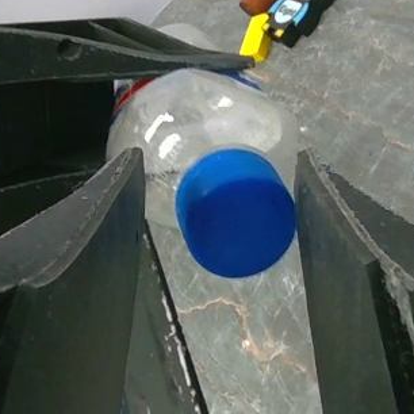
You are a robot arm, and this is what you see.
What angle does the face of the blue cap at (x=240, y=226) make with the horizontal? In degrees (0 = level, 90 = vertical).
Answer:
68 degrees.
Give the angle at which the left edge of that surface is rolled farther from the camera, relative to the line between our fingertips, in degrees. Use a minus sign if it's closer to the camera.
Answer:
-3
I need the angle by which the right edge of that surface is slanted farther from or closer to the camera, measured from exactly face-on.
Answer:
Farther by 4 degrees.
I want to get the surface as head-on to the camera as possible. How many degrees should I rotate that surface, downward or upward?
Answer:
Turn it up by 26 degrees.
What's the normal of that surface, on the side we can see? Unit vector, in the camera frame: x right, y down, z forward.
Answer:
[0.01, 0.40, -0.92]
